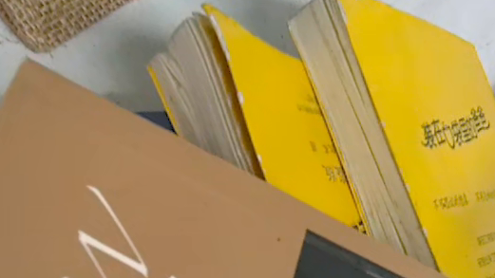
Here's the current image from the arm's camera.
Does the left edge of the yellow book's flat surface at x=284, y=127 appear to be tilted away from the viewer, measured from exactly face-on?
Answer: Nope
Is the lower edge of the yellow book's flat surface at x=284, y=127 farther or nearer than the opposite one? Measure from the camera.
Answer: Nearer
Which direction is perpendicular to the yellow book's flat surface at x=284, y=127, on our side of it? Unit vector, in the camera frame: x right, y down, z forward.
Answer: [0.77, -0.40, -0.50]
